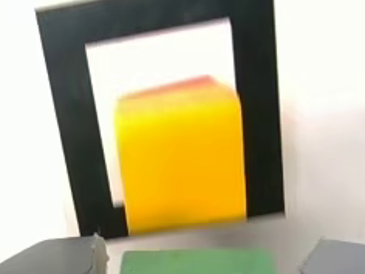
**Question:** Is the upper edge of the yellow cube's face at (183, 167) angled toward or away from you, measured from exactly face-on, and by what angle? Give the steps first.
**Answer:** Normal (right, down, forward): x=0.04, y=0.21, z=-0.98
Result: Toward by 15 degrees.

